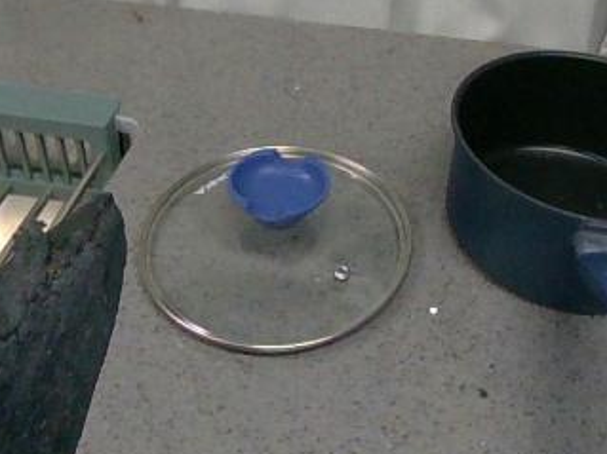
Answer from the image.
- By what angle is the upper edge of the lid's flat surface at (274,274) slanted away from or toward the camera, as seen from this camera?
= 43° away
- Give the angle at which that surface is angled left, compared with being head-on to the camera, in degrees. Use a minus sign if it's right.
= 2
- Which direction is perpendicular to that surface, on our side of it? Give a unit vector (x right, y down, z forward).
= [0.00, -0.72, -0.69]
